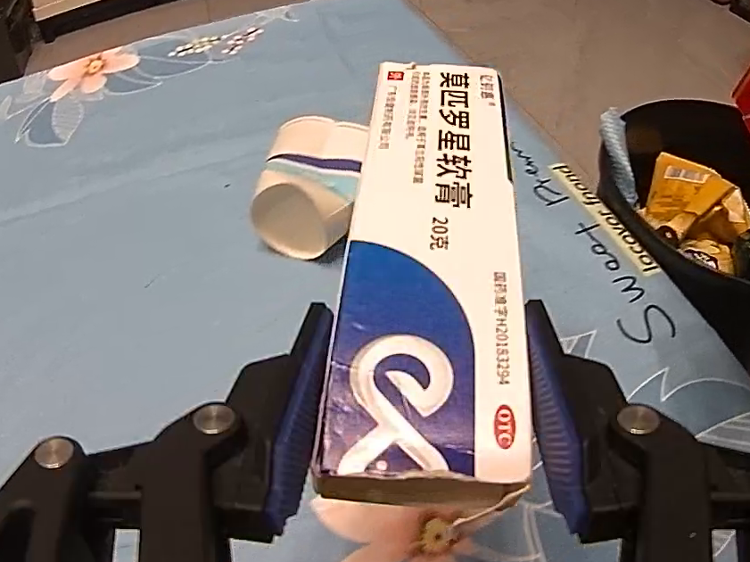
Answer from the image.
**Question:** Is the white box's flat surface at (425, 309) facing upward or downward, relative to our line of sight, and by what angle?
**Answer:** Up by 32°.

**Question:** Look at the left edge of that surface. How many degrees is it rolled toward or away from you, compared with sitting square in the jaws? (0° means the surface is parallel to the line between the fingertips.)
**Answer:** Toward by 2°.

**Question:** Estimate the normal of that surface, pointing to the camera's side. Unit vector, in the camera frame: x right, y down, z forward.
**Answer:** [-0.01, -0.58, -0.82]

